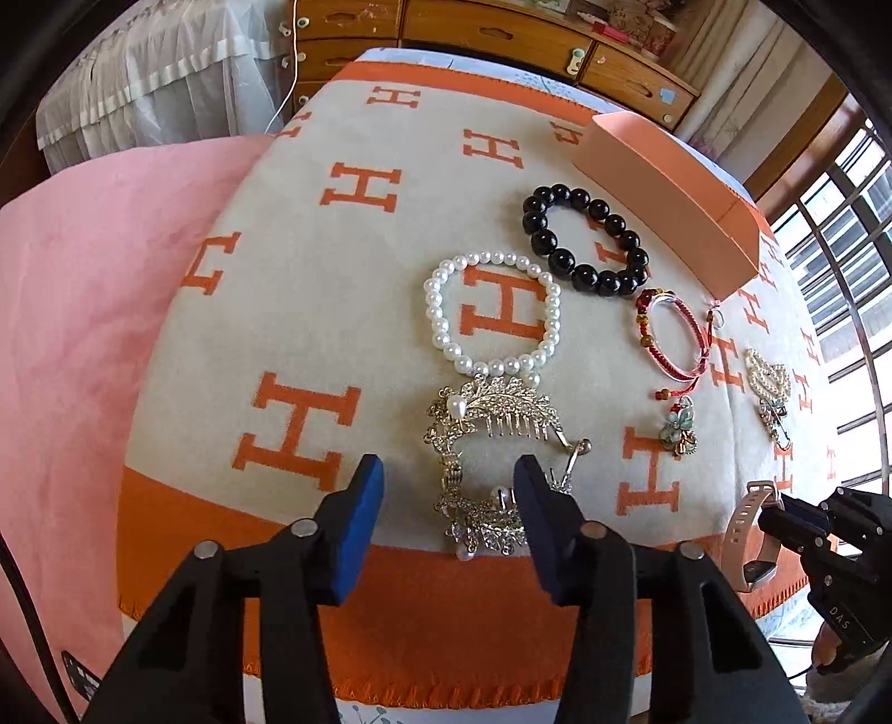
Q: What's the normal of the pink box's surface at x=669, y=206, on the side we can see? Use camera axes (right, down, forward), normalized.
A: x=-0.70, y=0.60, z=-0.39
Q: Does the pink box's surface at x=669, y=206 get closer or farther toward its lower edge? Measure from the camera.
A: Farther.
